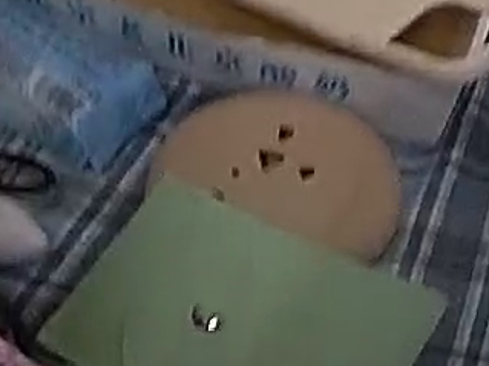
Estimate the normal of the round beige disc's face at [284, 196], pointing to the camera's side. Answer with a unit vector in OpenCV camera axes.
[0.03, -0.52, -0.85]

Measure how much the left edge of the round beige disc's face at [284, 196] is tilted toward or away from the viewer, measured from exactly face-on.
Toward by 4 degrees.

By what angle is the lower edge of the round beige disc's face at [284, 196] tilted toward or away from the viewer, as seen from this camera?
Toward by 30 degrees.

